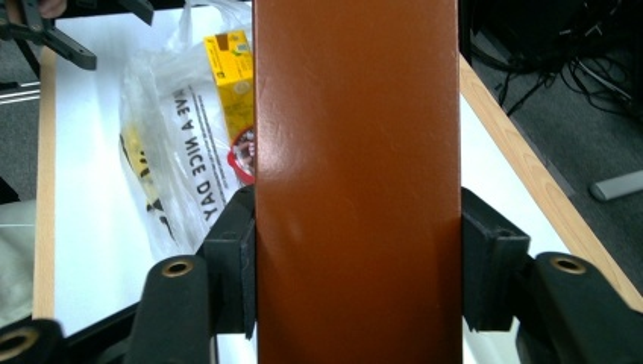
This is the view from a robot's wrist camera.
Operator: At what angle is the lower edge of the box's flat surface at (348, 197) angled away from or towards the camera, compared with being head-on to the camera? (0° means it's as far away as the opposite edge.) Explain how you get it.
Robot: Normal (right, down, forward): (0.01, 0.03, -1.00)
Result: away by 4°
